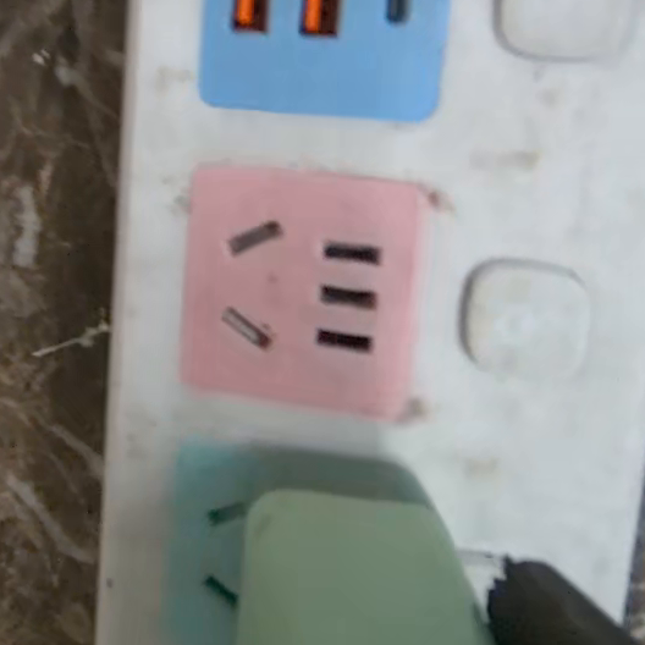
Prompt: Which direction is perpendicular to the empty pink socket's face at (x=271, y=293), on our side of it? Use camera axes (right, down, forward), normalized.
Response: (0.00, 0.32, -0.95)

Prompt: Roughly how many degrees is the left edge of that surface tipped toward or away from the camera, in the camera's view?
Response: 3 deg away from the camera

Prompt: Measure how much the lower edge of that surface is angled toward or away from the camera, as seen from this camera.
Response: 17 deg away from the camera

